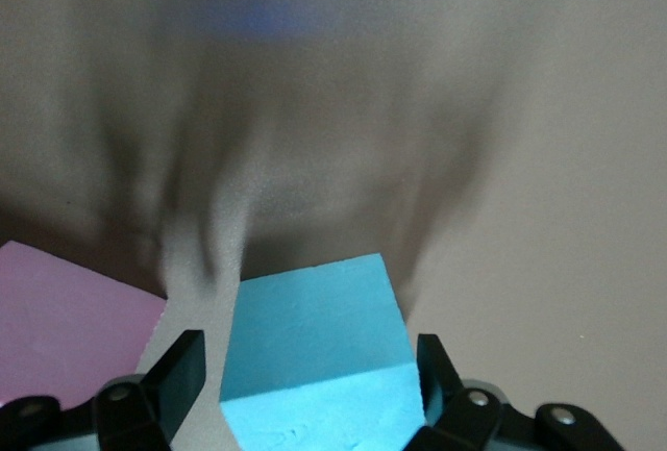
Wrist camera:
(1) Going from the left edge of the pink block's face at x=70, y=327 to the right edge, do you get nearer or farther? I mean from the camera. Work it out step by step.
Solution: Normal (right, down, forward): x=0.53, y=-0.74, z=-0.41
Result: Farther.
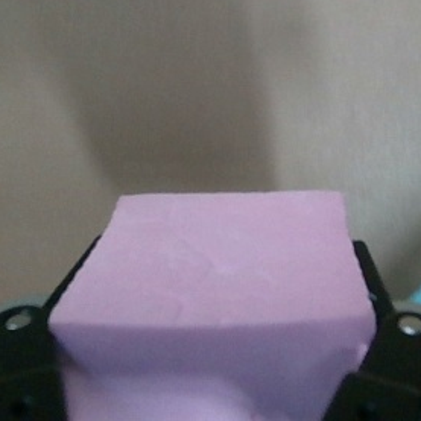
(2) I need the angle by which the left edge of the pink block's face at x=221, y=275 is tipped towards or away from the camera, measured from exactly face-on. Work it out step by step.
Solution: Normal (right, down, forward): x=-0.07, y=-0.86, z=-0.51
Result: 7° away from the camera.
